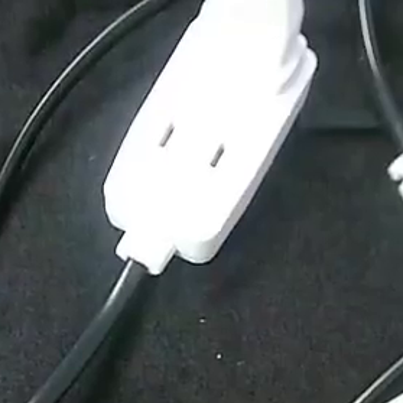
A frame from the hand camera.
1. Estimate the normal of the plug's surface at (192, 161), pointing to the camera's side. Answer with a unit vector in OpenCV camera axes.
(-0.04, -0.23, -0.97)
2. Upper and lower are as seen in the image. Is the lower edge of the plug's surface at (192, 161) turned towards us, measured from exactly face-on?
Yep.
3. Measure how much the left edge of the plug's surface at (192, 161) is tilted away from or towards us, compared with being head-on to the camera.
Away by 3 degrees.
